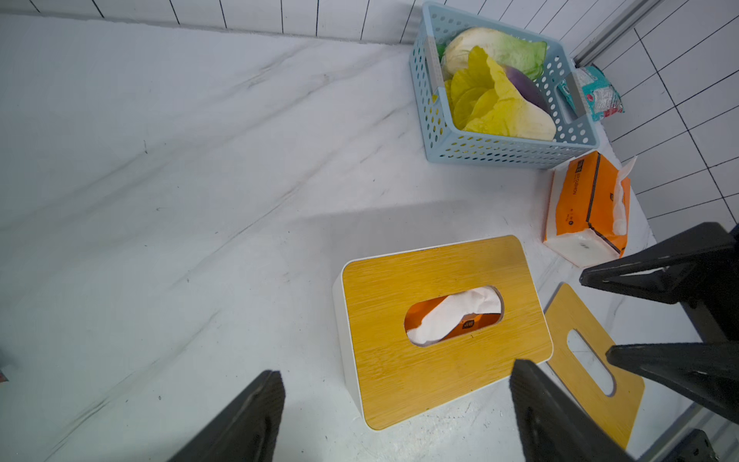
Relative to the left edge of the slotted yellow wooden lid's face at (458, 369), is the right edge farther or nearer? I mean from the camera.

Farther

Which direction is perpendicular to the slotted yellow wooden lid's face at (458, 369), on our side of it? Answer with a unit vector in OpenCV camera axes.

(0.28, -0.27, -0.92)

